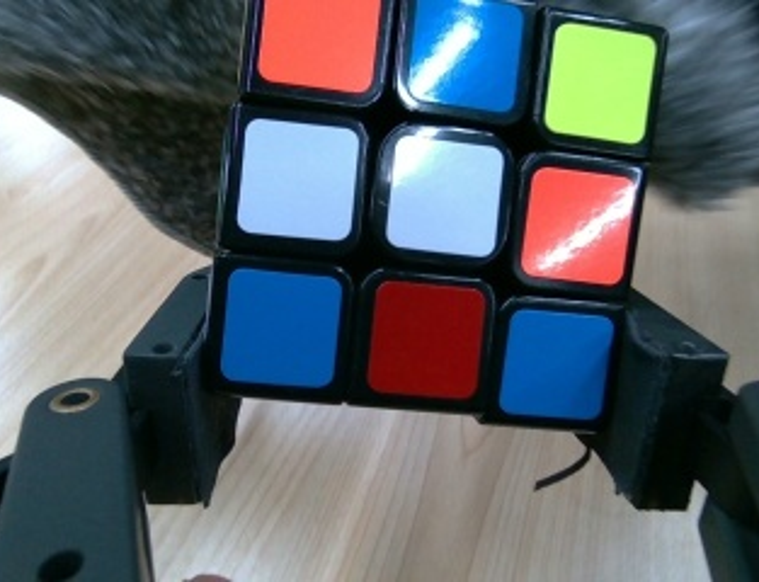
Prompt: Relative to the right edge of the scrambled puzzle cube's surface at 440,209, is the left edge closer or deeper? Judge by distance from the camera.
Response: closer

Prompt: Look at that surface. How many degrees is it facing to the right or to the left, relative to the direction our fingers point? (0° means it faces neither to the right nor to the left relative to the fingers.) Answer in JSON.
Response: {"direction": "right", "degrees": 3}

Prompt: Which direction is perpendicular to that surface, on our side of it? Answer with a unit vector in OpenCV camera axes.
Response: x=0.13, y=0.14, z=-0.98

